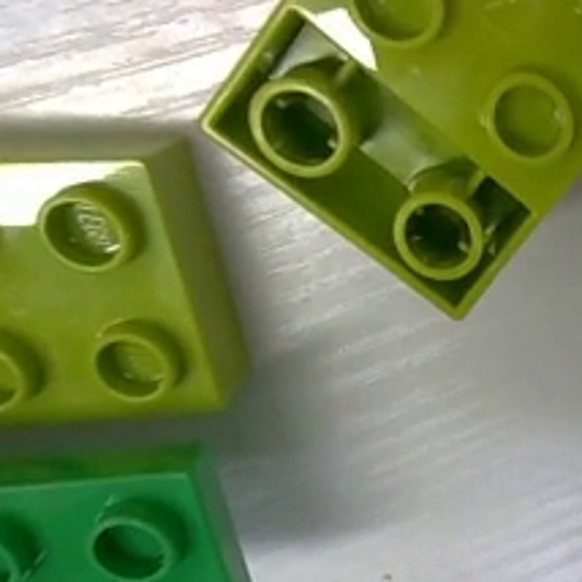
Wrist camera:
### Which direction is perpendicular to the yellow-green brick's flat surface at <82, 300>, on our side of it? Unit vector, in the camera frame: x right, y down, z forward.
(-0.10, 0.26, -0.96)

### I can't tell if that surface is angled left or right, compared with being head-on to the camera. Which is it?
Left

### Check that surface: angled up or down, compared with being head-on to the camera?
Down

